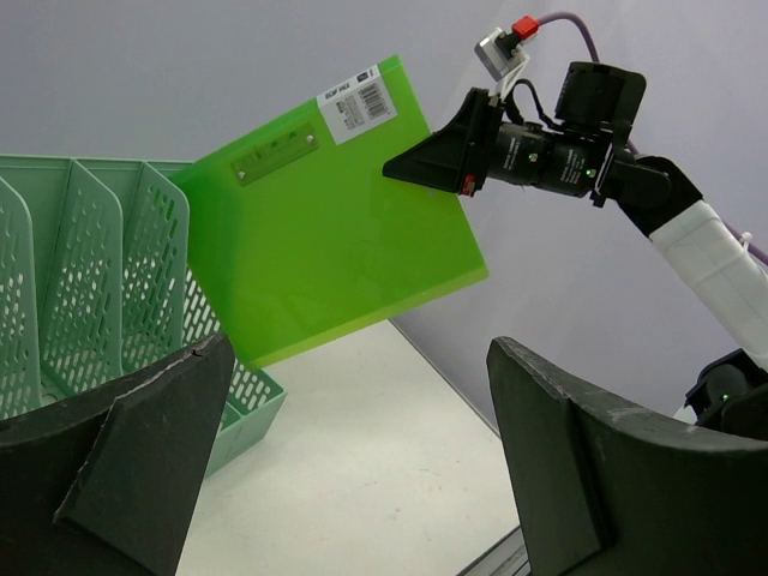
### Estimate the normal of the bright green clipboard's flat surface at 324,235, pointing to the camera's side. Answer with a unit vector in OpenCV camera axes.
x=-0.15, y=0.28, z=-0.95

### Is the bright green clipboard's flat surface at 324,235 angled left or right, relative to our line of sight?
Left.

